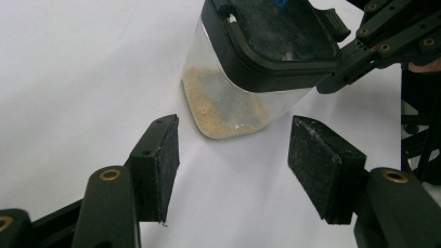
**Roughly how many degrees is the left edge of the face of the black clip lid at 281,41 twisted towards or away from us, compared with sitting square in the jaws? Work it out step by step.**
Normal (right, down, forward): [0.31, -0.44, -0.84]
Line between the fingertips: [1.00, 0.00, 0.04]
Result: 16° towards

